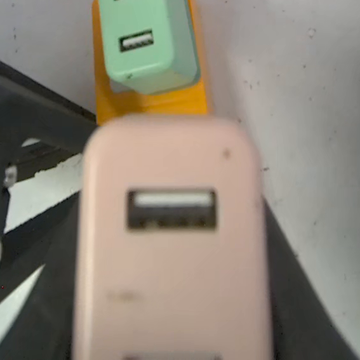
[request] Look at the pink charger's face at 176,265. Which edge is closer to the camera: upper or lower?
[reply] upper
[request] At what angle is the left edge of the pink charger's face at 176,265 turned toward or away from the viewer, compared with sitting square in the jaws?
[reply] away by 2°
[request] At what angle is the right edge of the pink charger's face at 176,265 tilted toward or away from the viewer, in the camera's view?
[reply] 0°
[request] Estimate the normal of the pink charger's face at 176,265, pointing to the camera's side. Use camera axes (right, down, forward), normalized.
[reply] (0.00, 0.11, -0.99)
